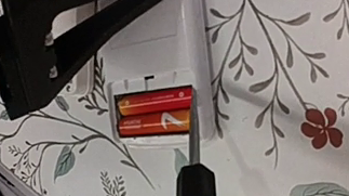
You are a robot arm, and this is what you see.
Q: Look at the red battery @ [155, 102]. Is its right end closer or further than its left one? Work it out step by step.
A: Ends: right [192, 96]; left [117, 107]
Axis, left to right (right, down, forward): x=0.86, y=-0.12, z=-0.49
Result: closer
